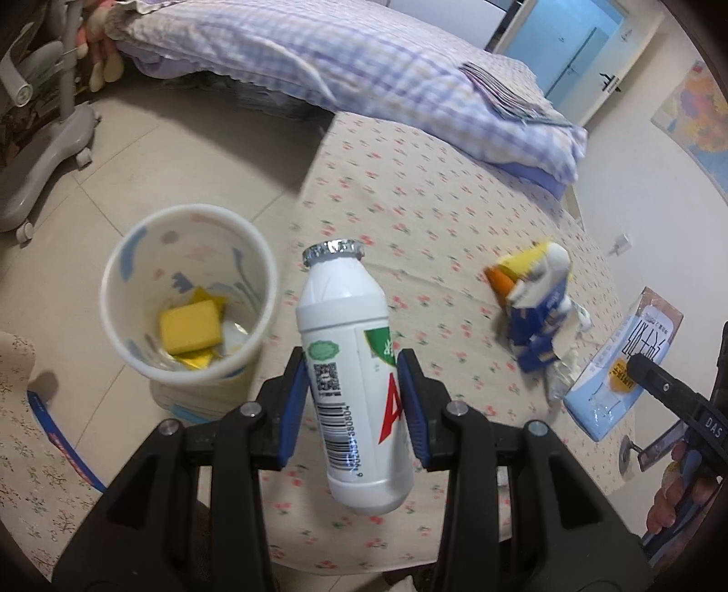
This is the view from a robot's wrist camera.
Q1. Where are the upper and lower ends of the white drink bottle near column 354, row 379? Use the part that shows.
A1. column 329, row 240 and column 381, row 514

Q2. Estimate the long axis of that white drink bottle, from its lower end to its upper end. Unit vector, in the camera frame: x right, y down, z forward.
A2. x=-0.19, y=-0.97, z=0.13

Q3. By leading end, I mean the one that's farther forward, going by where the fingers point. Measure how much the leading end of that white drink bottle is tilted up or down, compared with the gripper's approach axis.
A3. Up by 65 deg

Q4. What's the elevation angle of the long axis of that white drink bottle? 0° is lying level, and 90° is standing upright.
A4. 13 deg

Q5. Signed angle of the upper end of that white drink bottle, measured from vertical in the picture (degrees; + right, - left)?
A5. -11

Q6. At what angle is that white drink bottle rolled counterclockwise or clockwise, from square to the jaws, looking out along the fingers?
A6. Counterclockwise by 12 deg

